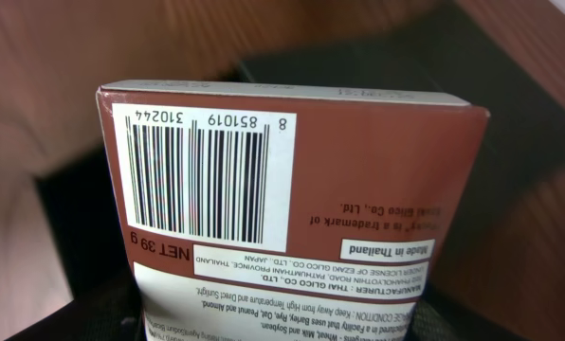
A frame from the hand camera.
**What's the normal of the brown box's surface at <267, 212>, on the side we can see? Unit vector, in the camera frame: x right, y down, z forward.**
[-0.12, 0.37, -0.92]

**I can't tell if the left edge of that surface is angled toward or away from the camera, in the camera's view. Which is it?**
Away from the camera

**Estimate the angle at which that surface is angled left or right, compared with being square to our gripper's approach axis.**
11 degrees left

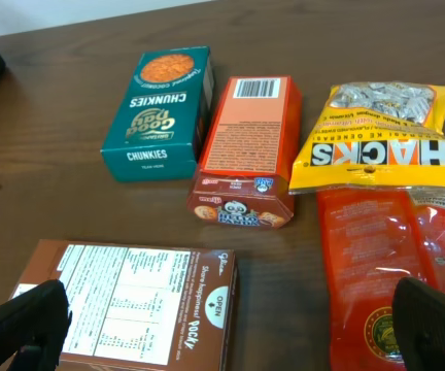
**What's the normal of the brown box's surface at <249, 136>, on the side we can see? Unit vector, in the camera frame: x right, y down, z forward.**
[-0.18, -0.60, -0.78]

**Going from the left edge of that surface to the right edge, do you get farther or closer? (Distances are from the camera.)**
Closer

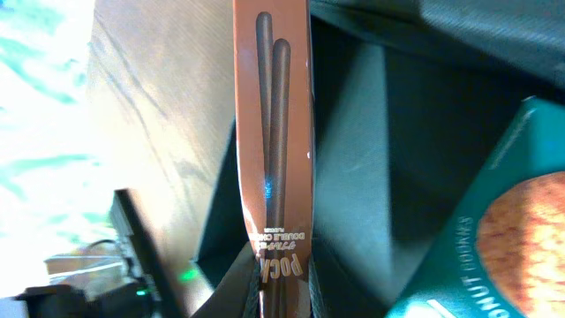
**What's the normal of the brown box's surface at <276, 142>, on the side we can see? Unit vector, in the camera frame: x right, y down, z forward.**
[-0.05, -0.04, -1.00]

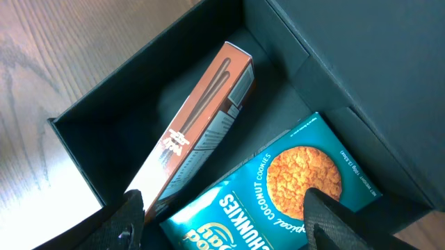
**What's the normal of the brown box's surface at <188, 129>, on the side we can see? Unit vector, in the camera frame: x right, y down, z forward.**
[-0.18, -0.05, -0.98]

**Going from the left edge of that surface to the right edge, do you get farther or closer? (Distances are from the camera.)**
Closer

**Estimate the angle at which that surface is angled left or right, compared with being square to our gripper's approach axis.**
12 degrees left

